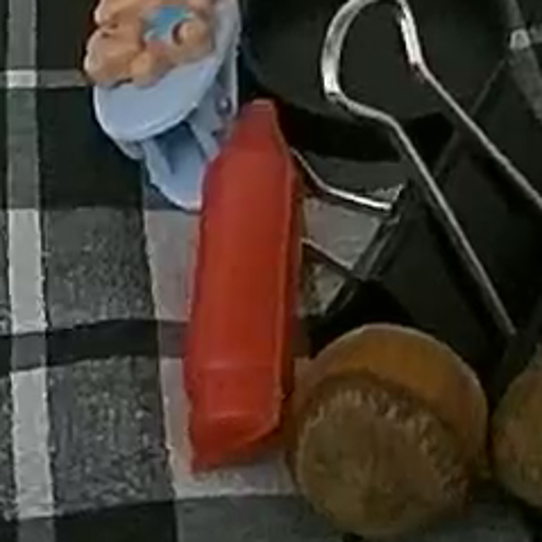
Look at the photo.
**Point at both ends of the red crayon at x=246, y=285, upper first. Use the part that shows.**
x=258, y=100 and x=234, y=470

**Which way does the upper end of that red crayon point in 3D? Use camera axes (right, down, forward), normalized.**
x=0.05, y=-0.81, z=0.58

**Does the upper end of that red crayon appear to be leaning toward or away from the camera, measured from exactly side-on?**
Away

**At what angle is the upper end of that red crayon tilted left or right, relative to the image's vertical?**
Right by 4 degrees

